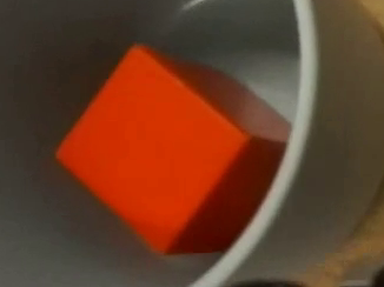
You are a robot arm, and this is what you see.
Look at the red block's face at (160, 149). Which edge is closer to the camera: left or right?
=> The right edge.
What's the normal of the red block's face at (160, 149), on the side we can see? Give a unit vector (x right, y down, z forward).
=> [-0.63, -0.08, -0.77]
